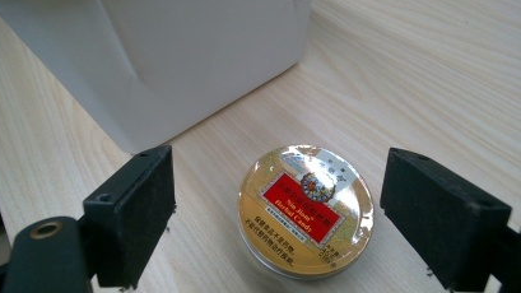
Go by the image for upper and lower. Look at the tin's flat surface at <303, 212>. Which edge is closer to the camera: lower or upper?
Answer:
The lower edge
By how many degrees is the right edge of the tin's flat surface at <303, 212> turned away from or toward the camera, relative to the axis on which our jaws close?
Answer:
3 degrees toward the camera
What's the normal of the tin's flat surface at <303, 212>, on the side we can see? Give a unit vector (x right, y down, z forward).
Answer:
x=-0.01, y=-0.54, z=-0.84
